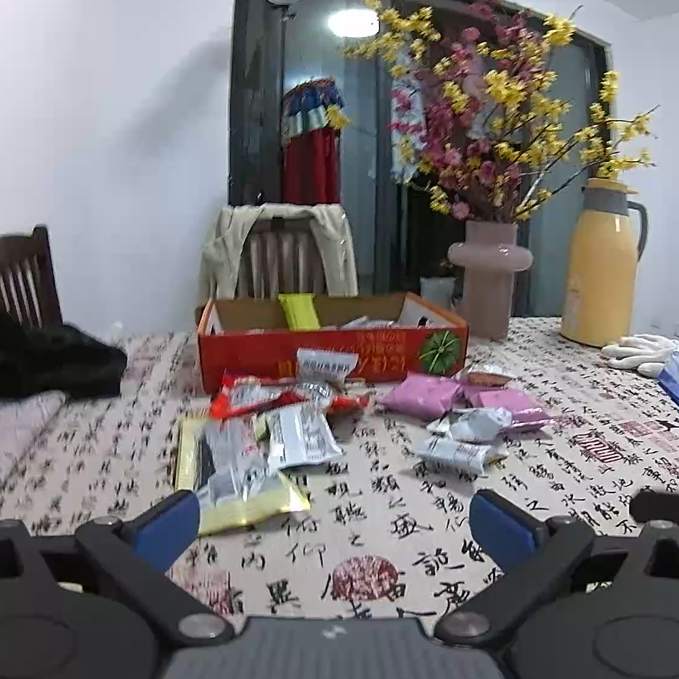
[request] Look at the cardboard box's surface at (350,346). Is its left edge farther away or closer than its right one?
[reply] Closer.
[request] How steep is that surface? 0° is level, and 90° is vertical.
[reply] 88 degrees.
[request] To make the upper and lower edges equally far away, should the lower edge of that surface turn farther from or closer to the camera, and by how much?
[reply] Turn it 19 degrees closer to the camera.
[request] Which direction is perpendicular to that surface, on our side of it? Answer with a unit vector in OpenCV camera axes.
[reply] x=0.21, y=0.30, z=-0.93
